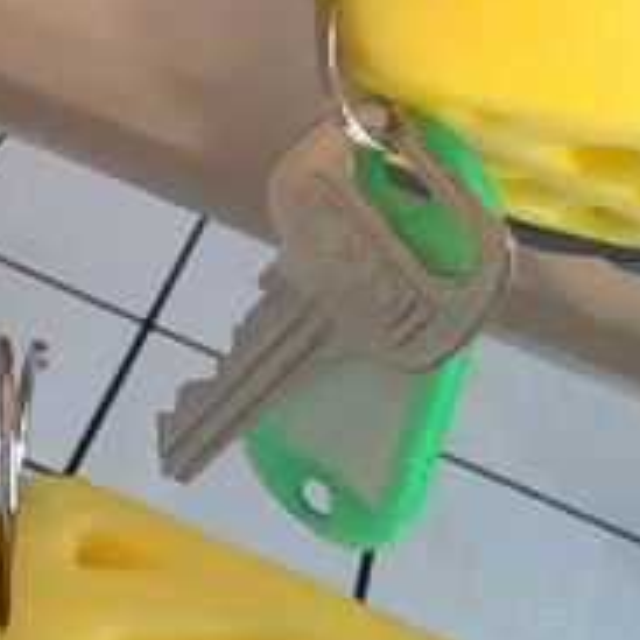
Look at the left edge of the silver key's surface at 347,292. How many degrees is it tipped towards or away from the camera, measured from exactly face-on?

28 degrees away from the camera

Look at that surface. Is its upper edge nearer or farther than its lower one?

nearer

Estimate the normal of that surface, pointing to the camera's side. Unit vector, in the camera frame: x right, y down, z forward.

x=-0.46, y=0.34, z=-0.82

